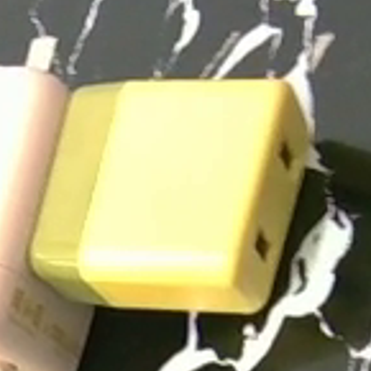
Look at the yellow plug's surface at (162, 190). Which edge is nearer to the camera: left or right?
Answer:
Right.
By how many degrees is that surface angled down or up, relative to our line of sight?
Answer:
Up by 27°.
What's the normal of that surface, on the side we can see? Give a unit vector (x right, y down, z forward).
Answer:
(-0.28, -0.43, -0.86)
